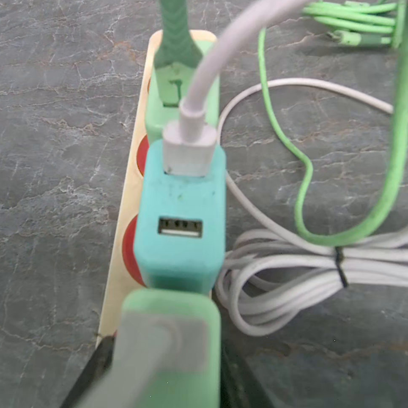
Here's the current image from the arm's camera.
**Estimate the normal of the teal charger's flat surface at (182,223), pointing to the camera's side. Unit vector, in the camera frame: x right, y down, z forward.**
[0.04, -0.32, -0.95]

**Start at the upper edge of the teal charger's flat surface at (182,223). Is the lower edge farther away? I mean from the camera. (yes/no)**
No

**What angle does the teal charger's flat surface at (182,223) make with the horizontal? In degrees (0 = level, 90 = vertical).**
8°

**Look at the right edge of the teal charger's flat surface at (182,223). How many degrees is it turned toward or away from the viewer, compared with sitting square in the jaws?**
4° toward the viewer

